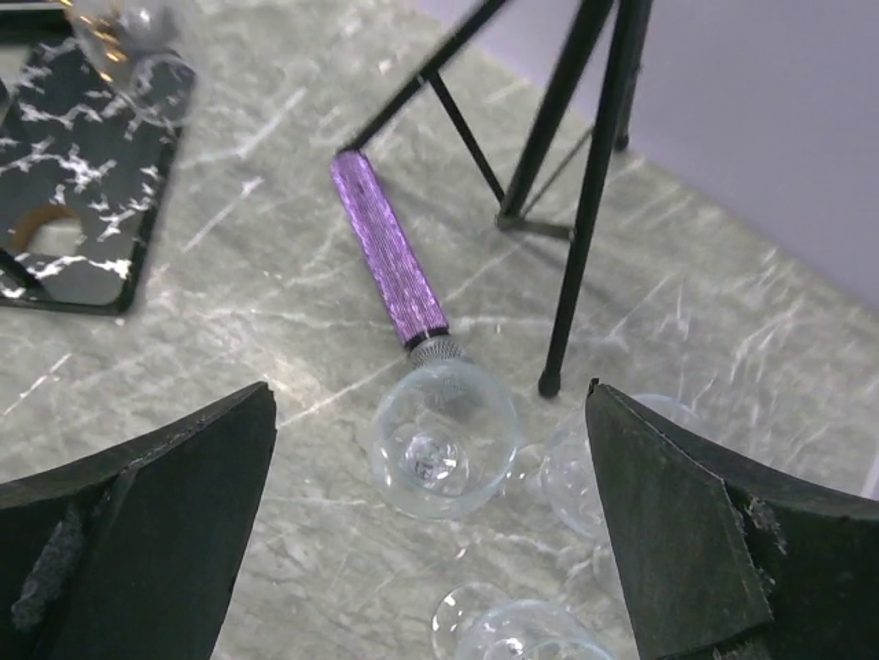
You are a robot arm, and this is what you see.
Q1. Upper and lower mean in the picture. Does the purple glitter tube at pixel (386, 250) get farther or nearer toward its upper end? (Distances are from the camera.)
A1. farther

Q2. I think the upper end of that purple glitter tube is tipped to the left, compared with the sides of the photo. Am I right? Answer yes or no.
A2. yes

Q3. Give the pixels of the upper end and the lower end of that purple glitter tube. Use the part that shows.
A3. (340, 153) and (429, 342)

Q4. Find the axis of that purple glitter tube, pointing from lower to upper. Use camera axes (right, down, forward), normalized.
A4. x=-0.41, y=-0.86, z=0.31

